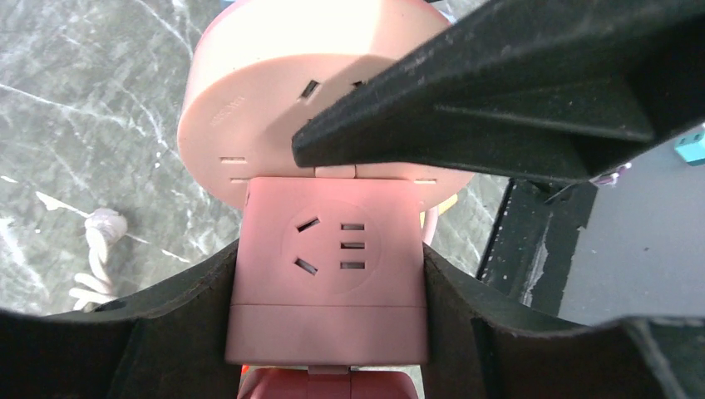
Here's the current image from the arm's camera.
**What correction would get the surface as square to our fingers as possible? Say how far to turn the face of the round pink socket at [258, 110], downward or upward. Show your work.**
Normal (right, down, forward): [0.01, 0.85, -0.53]
Fingers: [0.01, -0.77, 0.64]
Result: Turn it 8° up.

